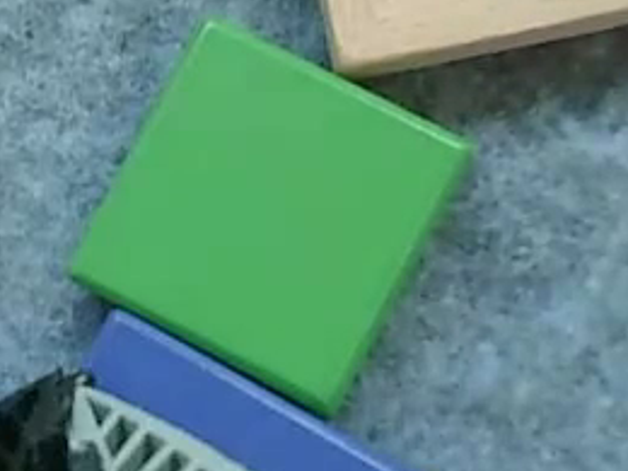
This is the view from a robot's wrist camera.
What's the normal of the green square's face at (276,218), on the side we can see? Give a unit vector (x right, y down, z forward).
x=0.05, y=-0.09, z=-0.99
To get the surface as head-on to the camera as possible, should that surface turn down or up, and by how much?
turn it 6° down
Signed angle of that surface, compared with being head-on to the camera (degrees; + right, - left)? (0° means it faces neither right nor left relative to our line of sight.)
1
